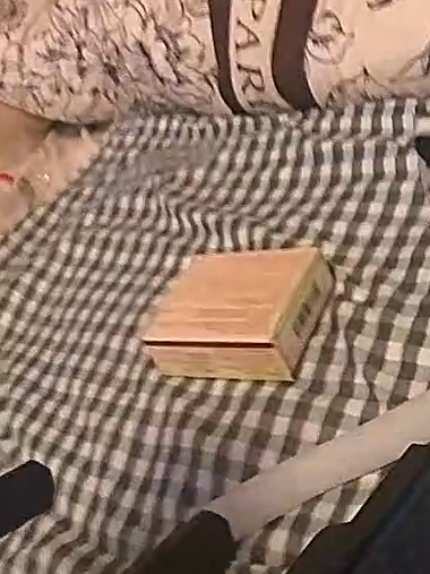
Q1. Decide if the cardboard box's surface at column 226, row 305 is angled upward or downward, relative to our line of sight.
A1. Up.

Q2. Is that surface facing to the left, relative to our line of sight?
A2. Yep.

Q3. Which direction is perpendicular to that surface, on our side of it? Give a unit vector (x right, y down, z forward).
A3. [-0.47, -0.72, -0.51]

